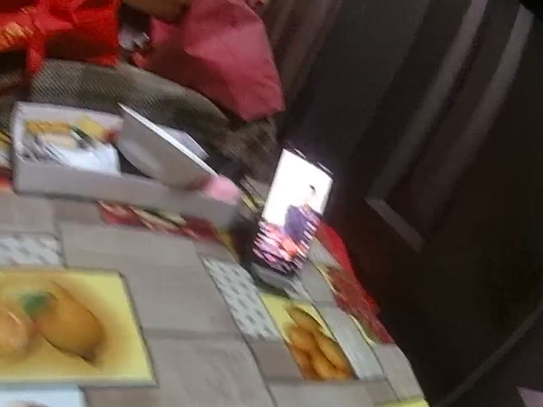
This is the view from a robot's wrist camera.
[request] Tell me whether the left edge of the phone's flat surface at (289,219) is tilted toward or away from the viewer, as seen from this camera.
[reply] Toward the viewer.
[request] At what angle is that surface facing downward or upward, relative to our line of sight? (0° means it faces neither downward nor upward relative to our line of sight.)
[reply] 4 deg downward.
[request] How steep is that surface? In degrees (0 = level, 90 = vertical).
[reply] 62 deg.
